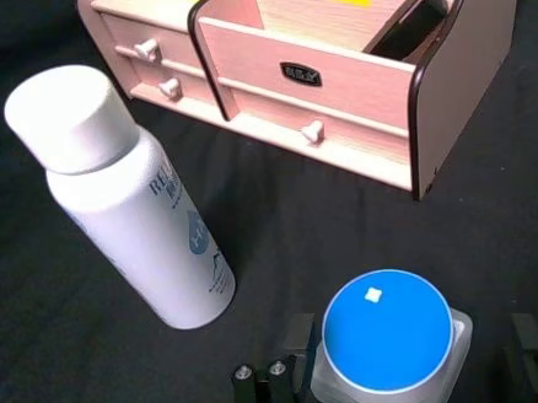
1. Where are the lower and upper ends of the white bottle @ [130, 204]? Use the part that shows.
[211, 320] and [39, 73]
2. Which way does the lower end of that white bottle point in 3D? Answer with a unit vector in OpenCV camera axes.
[0.27, 0.68, 0.68]
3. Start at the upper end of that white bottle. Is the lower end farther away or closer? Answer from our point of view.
Farther away
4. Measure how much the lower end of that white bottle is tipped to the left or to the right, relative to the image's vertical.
Right by 35 degrees
